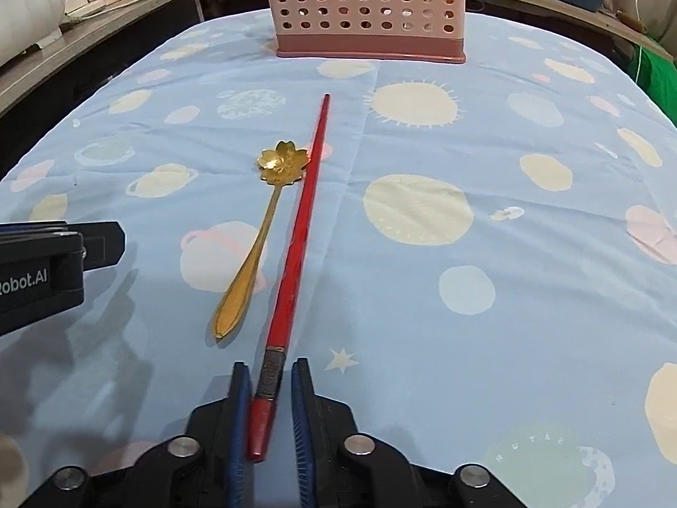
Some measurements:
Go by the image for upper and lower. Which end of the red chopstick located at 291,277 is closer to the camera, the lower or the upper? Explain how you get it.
Ends: upper 326,93; lower 252,460
Axis, lower to upper (right, down, forward): x=0.08, y=-0.76, z=0.65
Result: the lower end
